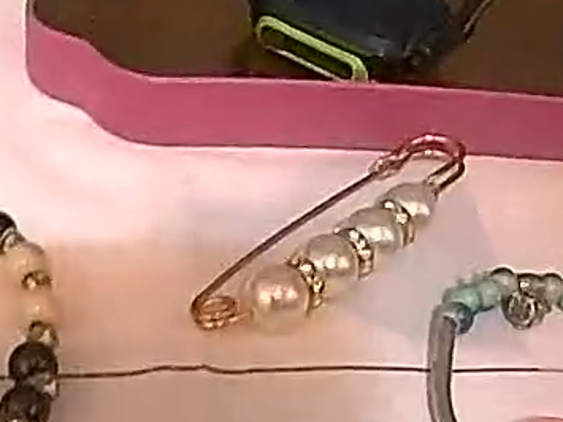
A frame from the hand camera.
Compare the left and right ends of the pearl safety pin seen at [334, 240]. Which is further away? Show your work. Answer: Ends: left [205, 336]; right [463, 146]
Axis, right to left (right, down, forward): (-0.65, 0.44, -0.61)
Result: right
